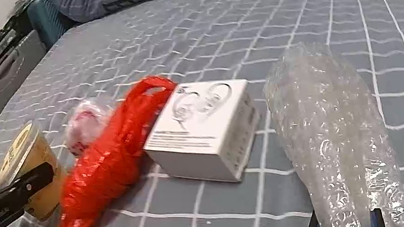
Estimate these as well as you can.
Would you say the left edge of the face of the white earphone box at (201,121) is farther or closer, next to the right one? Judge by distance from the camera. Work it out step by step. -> Normal (right, down, forward): x=-0.42, y=-0.66, z=-0.63
Result: Farther
